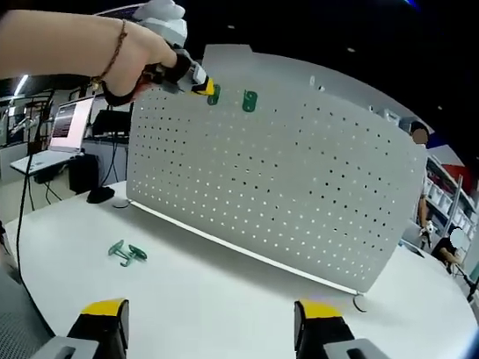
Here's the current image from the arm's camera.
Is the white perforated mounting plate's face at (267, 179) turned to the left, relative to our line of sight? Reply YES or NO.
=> YES
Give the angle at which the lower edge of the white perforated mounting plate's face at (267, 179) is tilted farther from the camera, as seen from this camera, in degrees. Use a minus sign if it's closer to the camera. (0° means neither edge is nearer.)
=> 8
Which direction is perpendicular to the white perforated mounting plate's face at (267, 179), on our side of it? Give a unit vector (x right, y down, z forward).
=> (-0.30, 0.14, -0.94)
